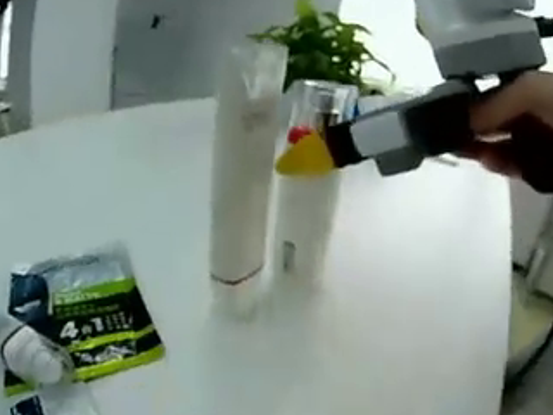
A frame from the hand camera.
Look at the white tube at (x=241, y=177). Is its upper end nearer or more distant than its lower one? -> Nearer
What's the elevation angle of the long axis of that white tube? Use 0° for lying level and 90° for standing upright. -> 88 degrees
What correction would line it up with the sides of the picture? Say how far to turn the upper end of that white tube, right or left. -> Turn it left by 3 degrees
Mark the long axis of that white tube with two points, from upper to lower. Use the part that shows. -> (x=253, y=42) and (x=236, y=315)
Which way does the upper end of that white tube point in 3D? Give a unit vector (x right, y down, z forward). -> (0.08, -0.92, -0.38)
